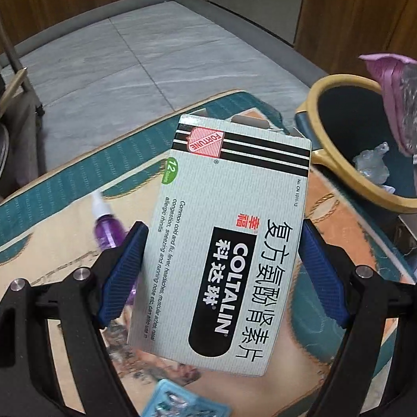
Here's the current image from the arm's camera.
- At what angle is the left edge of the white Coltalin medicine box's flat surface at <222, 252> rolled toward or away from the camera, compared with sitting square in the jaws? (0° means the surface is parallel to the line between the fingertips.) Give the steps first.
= Normal (right, down, forward): (-0.05, -0.12, -0.99)
Line between the fingertips: (1.00, 0.01, -0.04)
Result: 1° away
